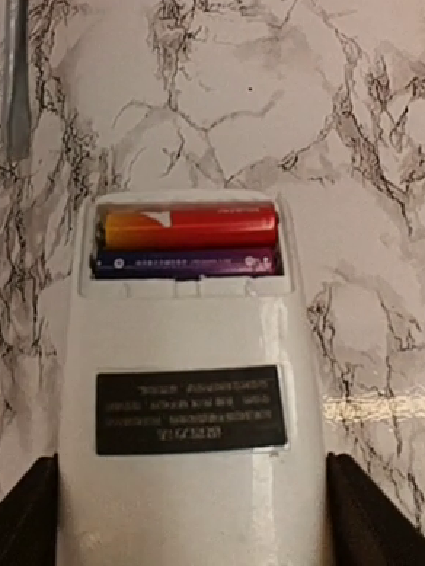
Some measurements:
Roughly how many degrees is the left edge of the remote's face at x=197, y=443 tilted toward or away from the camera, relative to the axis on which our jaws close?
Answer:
toward by 2°
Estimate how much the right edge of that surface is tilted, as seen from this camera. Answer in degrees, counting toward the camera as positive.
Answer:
-2
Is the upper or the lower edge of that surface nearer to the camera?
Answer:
lower
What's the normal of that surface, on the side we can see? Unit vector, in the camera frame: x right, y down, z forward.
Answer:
[0.05, -0.50, -0.86]
